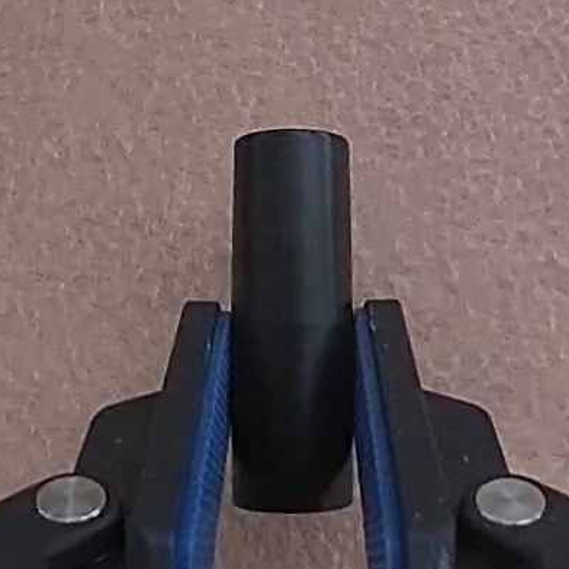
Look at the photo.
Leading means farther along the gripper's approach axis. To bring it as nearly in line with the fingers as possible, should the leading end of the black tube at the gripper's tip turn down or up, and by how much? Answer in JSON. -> {"turn": "down", "degrees": 56}
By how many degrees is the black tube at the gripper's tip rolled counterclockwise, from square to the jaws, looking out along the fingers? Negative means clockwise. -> 1
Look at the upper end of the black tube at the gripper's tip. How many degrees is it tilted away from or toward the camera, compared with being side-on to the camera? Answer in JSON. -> {"direction": "away", "degrees": 5}
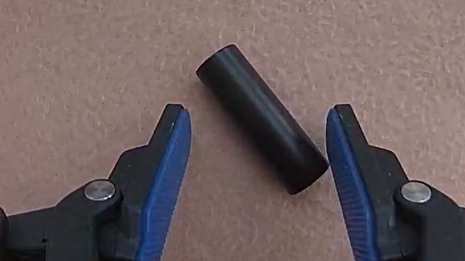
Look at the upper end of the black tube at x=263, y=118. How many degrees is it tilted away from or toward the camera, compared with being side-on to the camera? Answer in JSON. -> {"direction": "none", "degrees": 0}
